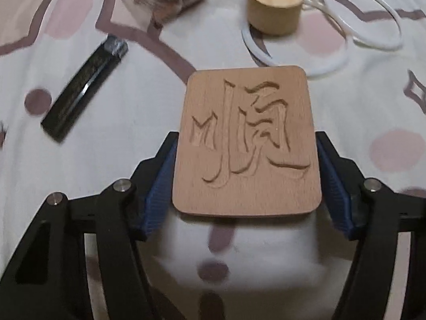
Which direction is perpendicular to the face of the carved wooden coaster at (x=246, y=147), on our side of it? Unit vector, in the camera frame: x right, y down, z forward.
x=-0.17, y=-0.30, z=-0.94
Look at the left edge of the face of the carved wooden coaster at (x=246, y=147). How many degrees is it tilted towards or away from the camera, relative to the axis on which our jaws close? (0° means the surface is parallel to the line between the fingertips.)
Away by 4°.
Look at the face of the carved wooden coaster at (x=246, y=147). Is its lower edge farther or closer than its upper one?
Closer.
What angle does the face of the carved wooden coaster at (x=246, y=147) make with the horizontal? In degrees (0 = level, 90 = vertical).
10°.
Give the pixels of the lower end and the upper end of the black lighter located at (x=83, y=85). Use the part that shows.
(x=49, y=136) and (x=121, y=38)
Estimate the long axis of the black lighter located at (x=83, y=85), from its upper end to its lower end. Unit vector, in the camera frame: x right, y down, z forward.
x=-0.41, y=0.88, z=-0.23
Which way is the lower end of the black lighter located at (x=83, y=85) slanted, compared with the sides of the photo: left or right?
Left.
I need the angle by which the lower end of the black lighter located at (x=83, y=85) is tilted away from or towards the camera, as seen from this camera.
Towards by 12°.
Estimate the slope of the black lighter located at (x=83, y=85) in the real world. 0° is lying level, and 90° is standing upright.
2°.
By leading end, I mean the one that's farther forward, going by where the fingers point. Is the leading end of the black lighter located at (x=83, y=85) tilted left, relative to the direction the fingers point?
No.
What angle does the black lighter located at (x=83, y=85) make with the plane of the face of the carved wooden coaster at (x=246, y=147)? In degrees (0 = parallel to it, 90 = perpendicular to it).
1°.
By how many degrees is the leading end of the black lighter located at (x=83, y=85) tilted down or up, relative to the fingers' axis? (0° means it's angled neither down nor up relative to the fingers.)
Up by 38°.
